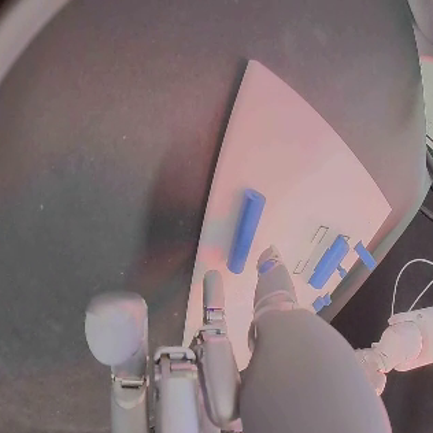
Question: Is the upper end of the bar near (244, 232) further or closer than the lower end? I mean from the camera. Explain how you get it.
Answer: Ends: upper (257, 191); lower (233, 272)
Axis, lower to upper (right, down, forward): [0.20, -0.87, -0.46]
Result: closer

